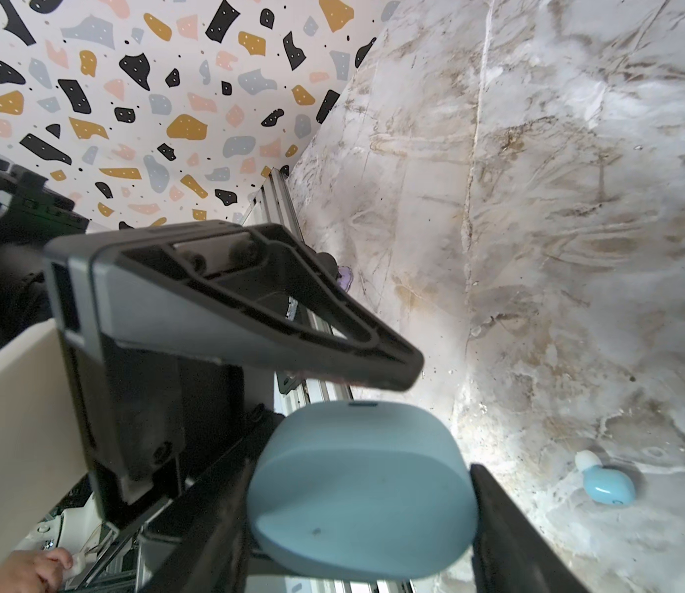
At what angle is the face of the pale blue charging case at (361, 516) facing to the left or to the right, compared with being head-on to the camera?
left by 3°
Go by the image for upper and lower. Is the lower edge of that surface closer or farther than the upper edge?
farther
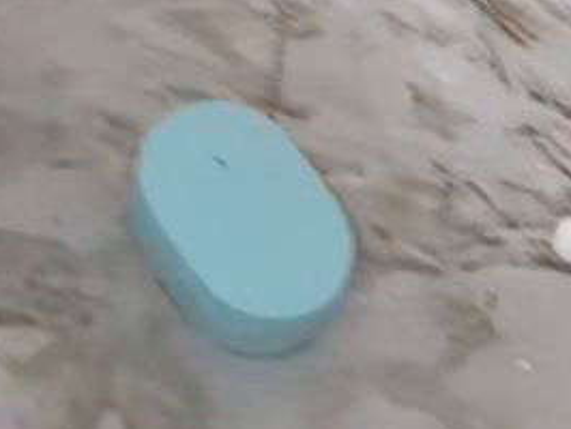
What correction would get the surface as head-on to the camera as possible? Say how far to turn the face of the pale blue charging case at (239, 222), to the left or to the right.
turn it left by 13°
